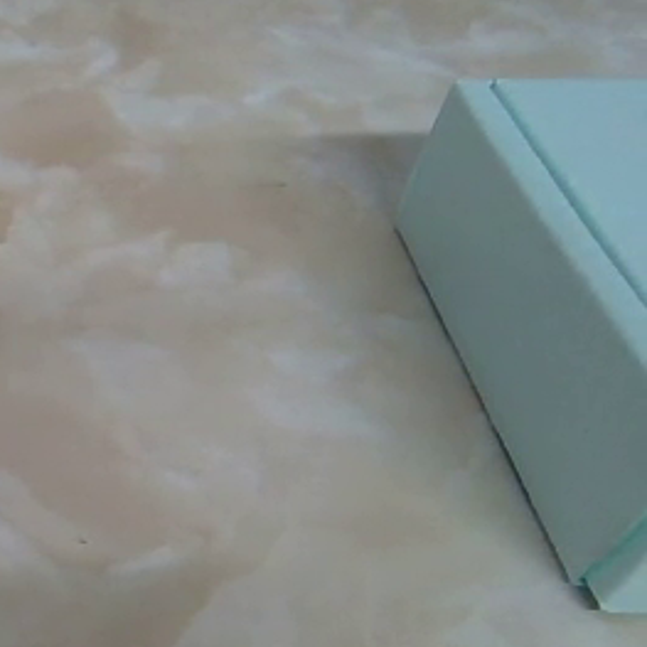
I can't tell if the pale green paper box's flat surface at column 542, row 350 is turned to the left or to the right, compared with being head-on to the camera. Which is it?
Left
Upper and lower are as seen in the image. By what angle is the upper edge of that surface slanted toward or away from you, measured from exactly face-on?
3° toward
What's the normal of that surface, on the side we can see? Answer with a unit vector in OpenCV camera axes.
[-0.93, 0.03, -0.38]
